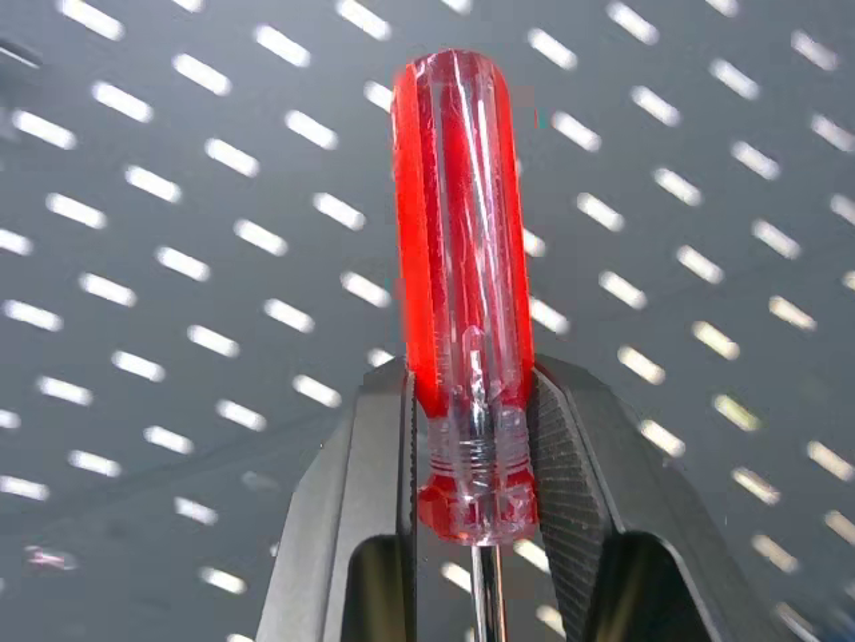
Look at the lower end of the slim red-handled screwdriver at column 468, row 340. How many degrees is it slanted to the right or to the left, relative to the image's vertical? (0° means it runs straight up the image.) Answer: 5 degrees right
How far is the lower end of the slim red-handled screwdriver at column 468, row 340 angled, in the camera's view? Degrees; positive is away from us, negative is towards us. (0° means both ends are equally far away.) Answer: 0
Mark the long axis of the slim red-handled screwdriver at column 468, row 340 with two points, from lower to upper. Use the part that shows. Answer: column 494, row 641 and column 442, row 51
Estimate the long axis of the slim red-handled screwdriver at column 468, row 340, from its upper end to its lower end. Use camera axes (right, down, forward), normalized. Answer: (0.09, 1.00, -0.04)
